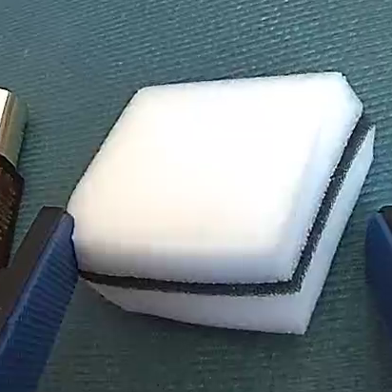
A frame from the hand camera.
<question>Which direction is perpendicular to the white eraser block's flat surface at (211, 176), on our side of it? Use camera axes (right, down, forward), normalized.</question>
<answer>[-0.37, -0.56, -0.74]</answer>
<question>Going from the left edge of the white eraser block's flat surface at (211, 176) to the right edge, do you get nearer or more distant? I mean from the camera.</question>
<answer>nearer</answer>
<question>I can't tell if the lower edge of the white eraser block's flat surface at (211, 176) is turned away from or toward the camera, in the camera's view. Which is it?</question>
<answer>toward the camera</answer>
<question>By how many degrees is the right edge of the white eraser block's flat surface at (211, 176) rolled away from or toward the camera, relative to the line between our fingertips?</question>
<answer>toward the camera by 20°</answer>
